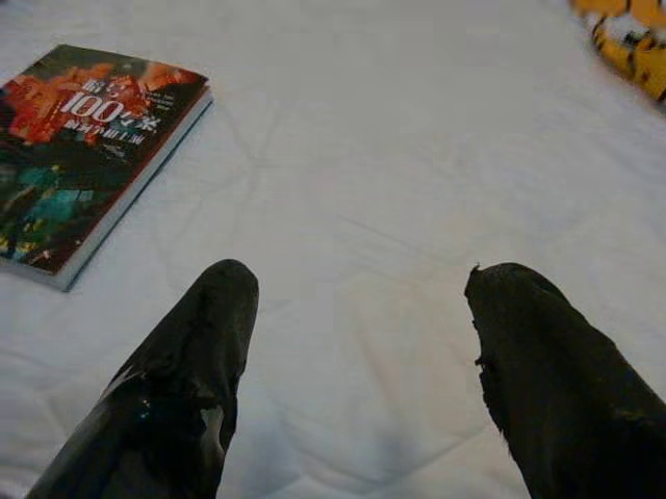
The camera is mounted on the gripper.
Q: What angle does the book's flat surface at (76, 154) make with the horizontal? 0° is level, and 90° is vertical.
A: 3 deg
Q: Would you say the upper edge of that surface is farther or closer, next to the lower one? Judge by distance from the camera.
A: farther
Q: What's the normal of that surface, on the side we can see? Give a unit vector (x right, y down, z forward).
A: (0.08, -0.55, -0.83)
